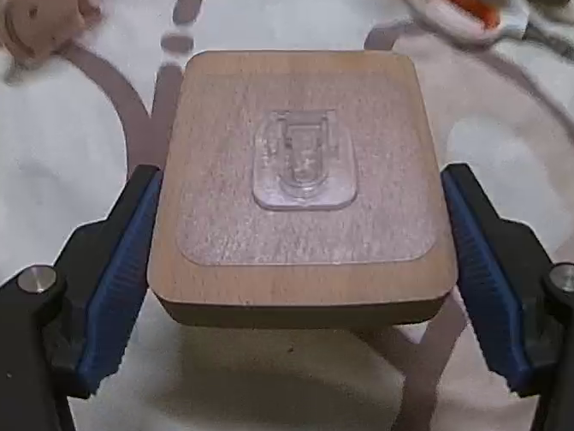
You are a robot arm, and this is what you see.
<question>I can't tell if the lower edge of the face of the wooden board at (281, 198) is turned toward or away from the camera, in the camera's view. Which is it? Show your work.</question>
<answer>Normal (right, down, forward): x=-0.01, y=-0.52, z=-0.85
Result: Toward</answer>
